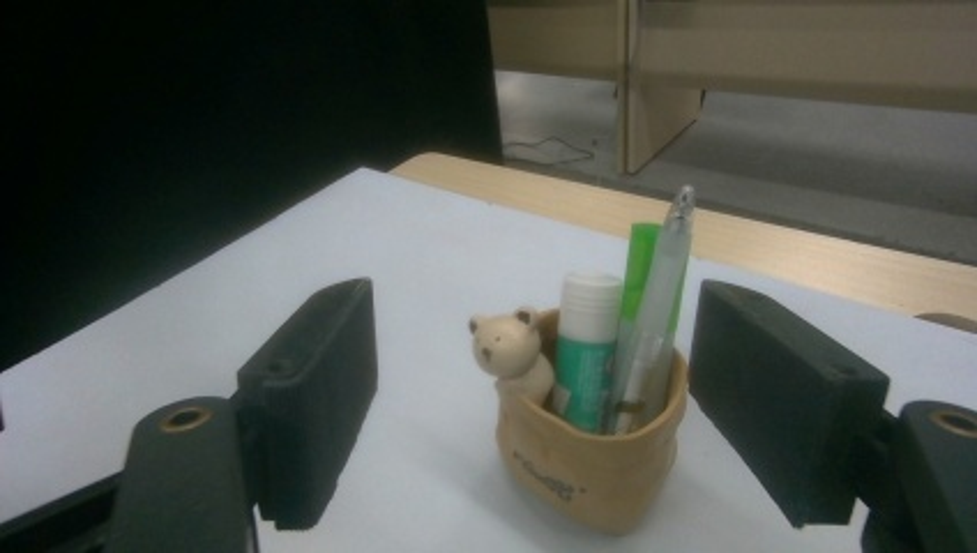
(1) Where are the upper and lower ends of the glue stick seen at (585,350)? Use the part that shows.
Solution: (592,274) and (579,429)
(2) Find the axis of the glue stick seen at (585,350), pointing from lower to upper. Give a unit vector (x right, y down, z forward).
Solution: (0.04, -0.98, -0.17)
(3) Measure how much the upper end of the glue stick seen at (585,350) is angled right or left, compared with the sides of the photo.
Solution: right by 5 degrees
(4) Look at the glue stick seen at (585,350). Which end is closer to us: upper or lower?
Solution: the upper end
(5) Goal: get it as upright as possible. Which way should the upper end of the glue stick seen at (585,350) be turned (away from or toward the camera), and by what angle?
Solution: turn it toward the camera by 29 degrees
